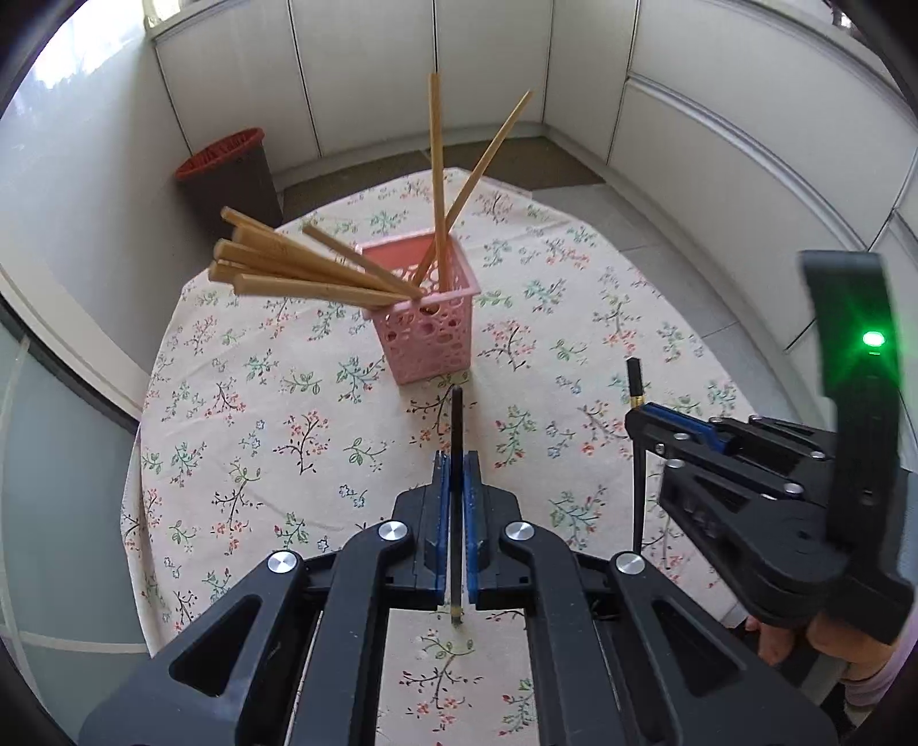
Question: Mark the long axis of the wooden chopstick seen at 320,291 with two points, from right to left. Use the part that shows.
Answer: 408,303 and 232,282

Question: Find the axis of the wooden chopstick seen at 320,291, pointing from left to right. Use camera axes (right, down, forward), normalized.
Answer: (0.29, -0.11, 0.95)

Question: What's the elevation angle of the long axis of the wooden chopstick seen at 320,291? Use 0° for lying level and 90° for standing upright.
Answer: 50°

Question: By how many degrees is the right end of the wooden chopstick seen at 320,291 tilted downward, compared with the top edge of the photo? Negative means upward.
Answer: 7

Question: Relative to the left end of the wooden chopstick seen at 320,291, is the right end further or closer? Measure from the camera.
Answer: further

